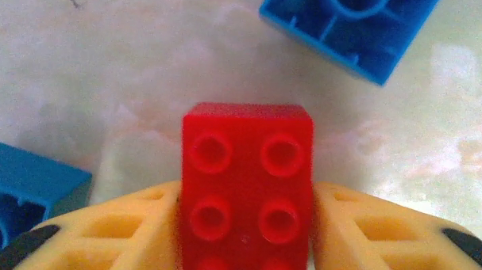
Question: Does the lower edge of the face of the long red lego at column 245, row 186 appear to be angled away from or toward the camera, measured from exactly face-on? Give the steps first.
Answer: Normal (right, down, forward): x=-0.03, y=0.28, z=-0.96
Result: Away from the camera

